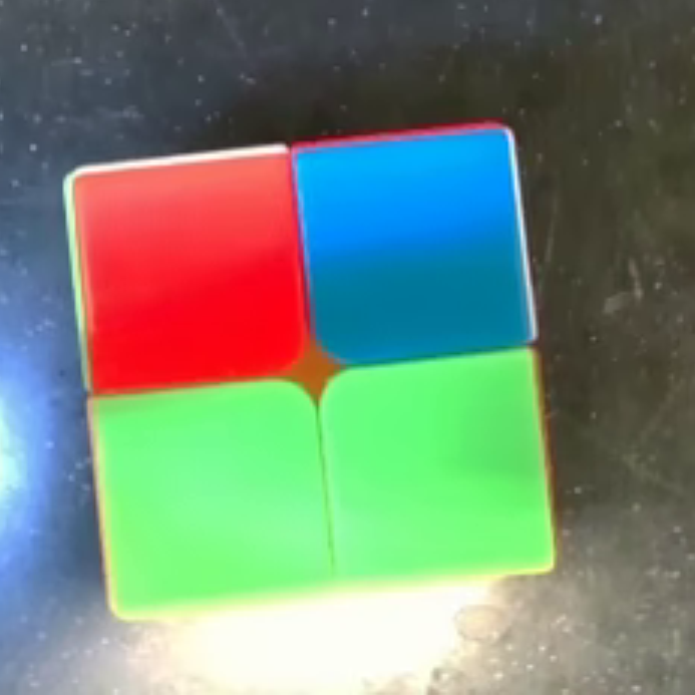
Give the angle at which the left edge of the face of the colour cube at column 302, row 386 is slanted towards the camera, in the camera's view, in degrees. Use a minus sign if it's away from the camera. 1
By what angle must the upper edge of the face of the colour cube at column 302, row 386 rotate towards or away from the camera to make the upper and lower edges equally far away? Turn it 12 degrees away from the camera.
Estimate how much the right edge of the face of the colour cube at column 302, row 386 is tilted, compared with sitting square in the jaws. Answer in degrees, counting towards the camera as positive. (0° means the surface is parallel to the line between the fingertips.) -2
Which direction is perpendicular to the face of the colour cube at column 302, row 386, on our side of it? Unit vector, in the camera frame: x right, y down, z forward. x=0.07, y=0.17, z=-0.98
